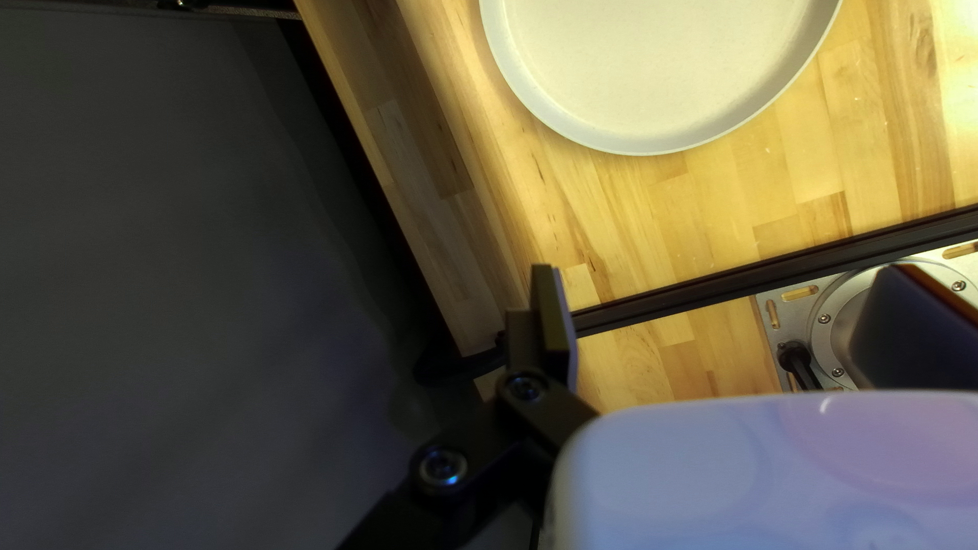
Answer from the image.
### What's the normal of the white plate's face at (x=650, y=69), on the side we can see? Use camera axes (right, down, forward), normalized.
x=-0.20, y=0.39, z=-0.90

